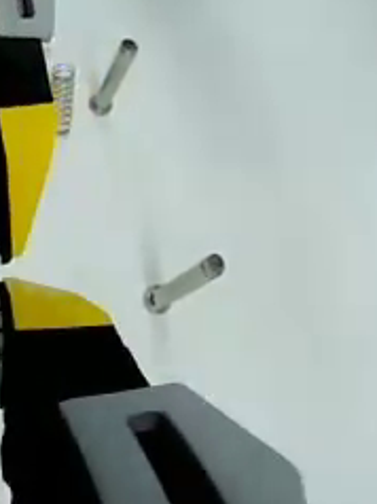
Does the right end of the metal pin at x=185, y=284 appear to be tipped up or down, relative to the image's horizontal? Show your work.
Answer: Ends: right x=223, y=260; left x=146, y=306
Result: up
